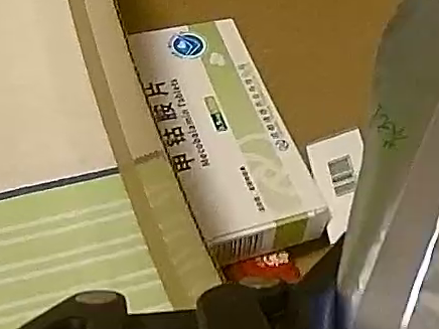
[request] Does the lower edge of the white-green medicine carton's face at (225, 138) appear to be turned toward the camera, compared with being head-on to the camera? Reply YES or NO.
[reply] YES
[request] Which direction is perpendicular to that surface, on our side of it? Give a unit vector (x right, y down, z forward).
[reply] (0.09, -0.60, -0.80)
